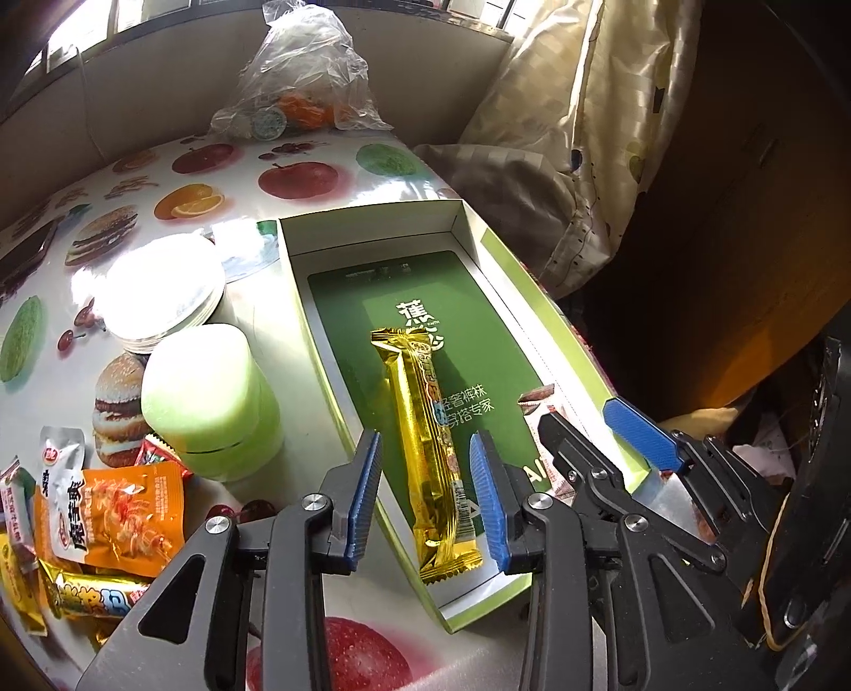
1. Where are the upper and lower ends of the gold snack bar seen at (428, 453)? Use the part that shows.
(403, 324) and (454, 579)
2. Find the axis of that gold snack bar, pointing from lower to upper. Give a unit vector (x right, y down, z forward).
[-0.19, -0.85, 0.49]
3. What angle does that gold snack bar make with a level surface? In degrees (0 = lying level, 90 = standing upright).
1 degree
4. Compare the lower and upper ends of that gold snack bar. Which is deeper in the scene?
upper
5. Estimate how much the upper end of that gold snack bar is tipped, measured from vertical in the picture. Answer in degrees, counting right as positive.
-11
